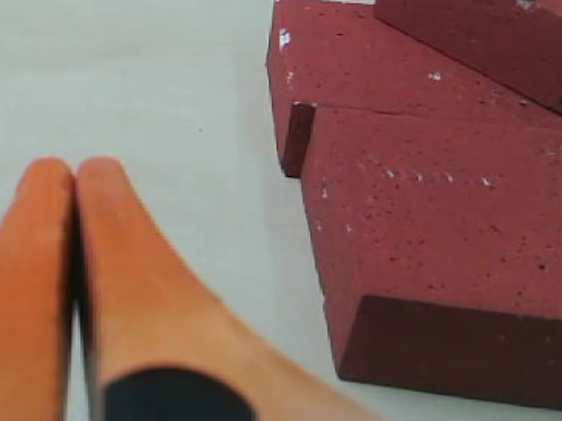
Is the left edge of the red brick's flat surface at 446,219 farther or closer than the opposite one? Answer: closer
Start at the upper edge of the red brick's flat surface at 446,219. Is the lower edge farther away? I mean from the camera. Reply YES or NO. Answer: NO
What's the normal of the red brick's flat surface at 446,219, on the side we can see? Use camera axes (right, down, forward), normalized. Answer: x=0.17, y=-0.74, z=-0.65
